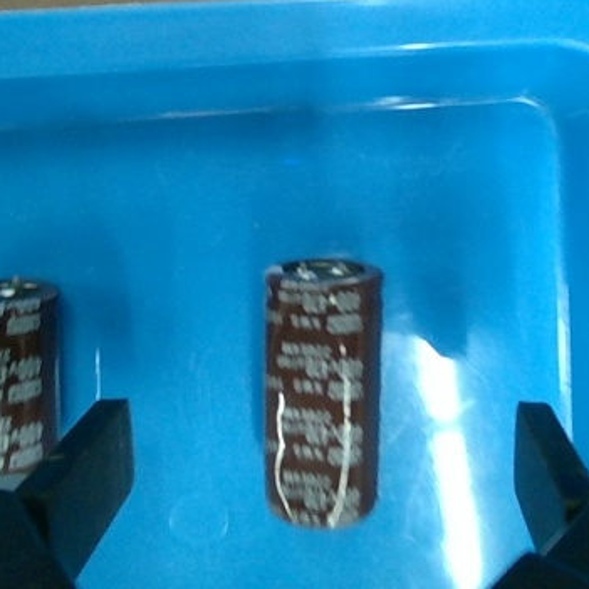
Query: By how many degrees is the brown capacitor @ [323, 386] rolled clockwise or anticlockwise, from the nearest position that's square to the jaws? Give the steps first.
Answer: Ends: lower [320, 528]; upper [326, 259]
Axis, upper to lower (right, down, forward): (-0.01, 0.97, 0.25)
Fingers: (0.11, -0.24, 0.97)
Result: 3 degrees clockwise
